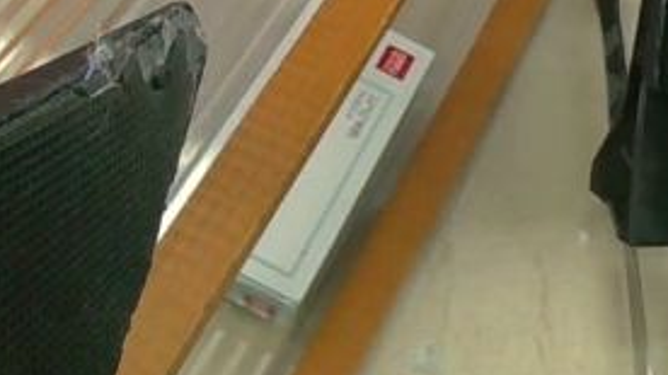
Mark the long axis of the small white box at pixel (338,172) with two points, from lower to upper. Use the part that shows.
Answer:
(258,316) and (411,41)
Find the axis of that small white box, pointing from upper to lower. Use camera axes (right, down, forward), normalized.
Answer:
[-0.45, 0.82, -0.35]
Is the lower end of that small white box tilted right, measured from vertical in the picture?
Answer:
No.
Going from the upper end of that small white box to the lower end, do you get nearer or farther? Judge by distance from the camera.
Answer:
Nearer.
